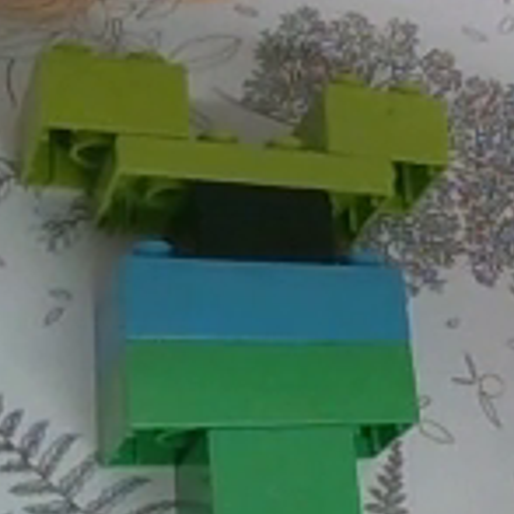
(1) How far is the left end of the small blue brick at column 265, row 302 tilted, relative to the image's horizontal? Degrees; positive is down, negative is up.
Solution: -2
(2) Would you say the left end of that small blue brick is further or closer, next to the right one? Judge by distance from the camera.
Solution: closer
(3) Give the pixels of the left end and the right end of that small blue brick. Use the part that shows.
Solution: column 112, row 297 and column 408, row 306
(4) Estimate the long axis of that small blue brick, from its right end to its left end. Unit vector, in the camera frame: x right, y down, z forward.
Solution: x=-0.97, y=-0.05, z=-0.26
